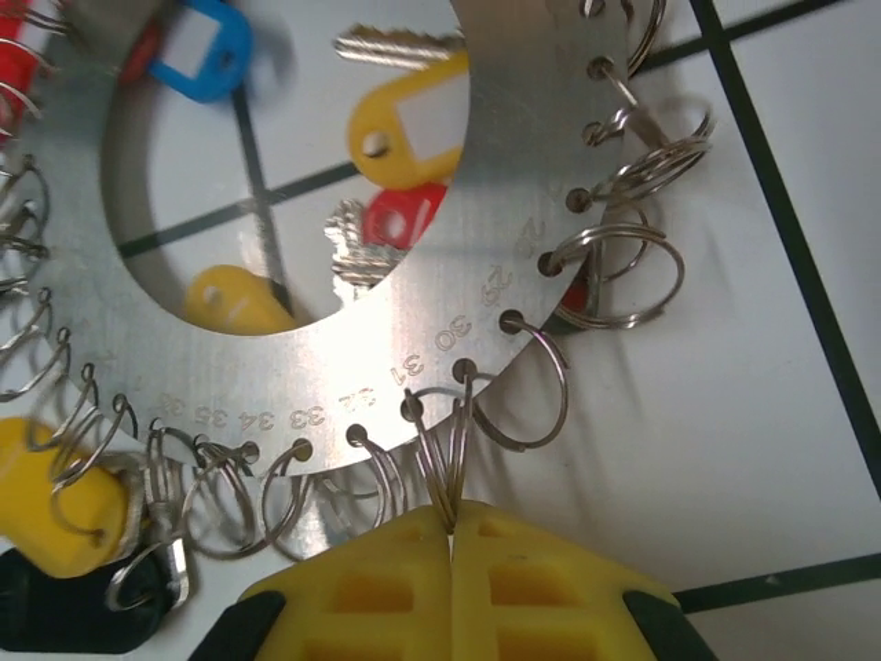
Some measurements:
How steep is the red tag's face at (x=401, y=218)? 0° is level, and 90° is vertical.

9°.

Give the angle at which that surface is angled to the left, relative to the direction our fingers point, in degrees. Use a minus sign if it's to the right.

22

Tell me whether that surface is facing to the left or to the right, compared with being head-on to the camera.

Left.

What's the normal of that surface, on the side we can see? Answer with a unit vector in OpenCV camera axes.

[-0.34, -0.03, -0.94]

